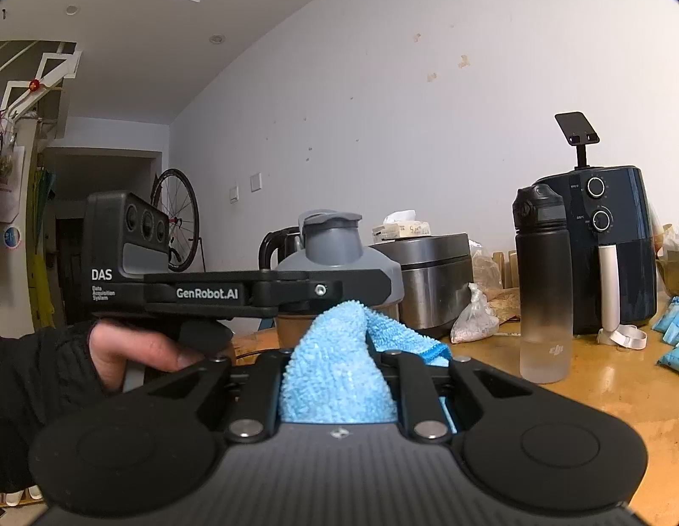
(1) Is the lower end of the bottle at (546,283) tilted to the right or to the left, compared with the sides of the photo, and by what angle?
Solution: Right by 3 deg.
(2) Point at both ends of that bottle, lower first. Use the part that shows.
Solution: (544,383) and (535,184)
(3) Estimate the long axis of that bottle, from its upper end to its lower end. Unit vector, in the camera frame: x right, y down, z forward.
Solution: x=0.12, y=0.99, z=0.03
